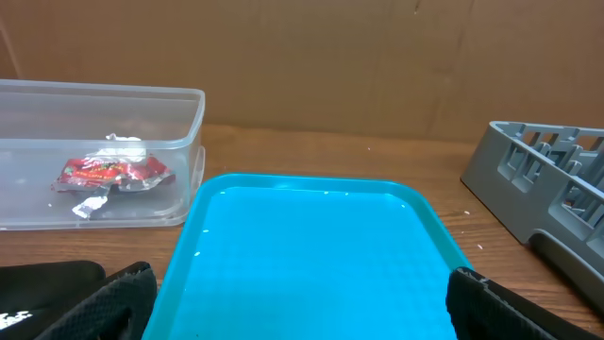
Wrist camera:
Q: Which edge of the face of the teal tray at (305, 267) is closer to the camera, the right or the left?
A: left
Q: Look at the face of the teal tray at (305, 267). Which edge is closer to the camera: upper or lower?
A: lower
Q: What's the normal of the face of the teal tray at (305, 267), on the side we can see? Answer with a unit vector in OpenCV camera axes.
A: (0.11, -0.86, -0.50)
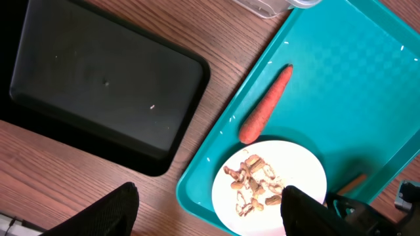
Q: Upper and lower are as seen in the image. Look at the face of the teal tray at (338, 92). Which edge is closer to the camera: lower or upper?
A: upper
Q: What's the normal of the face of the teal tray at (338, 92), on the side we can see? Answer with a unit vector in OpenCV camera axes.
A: (0.02, 0.27, -0.96)
